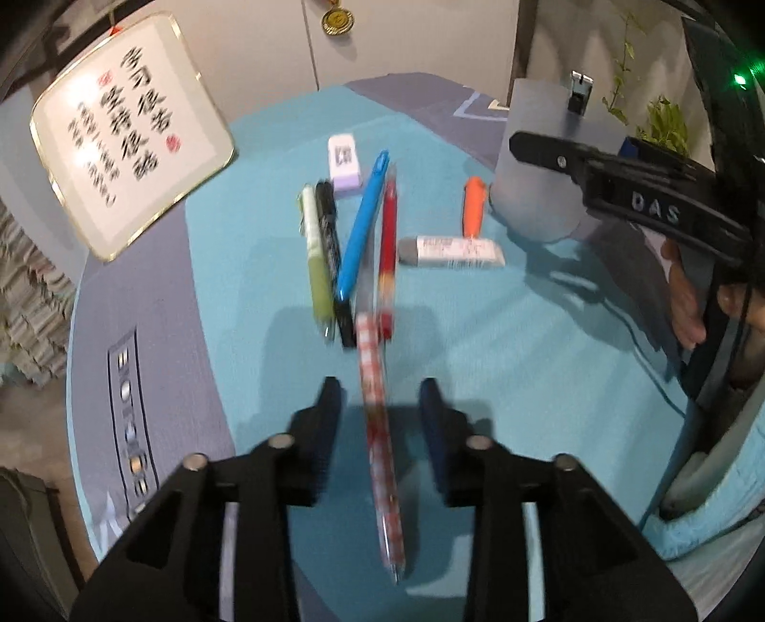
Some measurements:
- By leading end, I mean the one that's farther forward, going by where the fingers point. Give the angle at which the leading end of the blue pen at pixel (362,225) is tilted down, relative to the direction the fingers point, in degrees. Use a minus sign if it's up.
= -50
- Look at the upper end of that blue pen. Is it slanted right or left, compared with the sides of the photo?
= Right.
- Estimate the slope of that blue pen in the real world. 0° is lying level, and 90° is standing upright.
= 3°.
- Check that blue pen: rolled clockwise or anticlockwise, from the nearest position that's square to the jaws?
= Clockwise.
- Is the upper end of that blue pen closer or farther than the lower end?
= Farther.
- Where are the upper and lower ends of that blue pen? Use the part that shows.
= (386,150) and (340,302)
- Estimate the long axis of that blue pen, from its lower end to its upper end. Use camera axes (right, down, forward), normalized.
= x=0.18, y=-0.89, z=0.41
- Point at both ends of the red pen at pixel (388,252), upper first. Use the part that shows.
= (391,165) and (384,340)
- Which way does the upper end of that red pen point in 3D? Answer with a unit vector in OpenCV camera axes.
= x=0.04, y=-0.91, z=0.42
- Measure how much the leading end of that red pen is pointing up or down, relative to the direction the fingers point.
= 50° up.
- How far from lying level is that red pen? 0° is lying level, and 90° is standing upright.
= 4°.
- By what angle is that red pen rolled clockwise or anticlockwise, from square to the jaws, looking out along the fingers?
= 3° clockwise.
